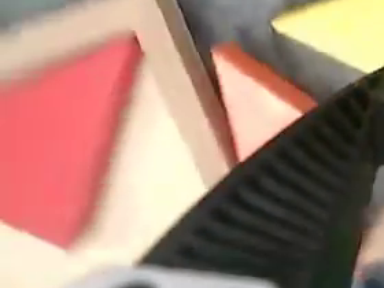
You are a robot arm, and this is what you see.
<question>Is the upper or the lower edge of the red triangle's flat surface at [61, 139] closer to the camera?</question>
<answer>The upper edge.</answer>
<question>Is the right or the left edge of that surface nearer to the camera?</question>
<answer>The right edge.</answer>
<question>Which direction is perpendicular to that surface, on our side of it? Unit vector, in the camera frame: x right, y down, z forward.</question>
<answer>(-0.41, 0.41, -0.82)</answer>
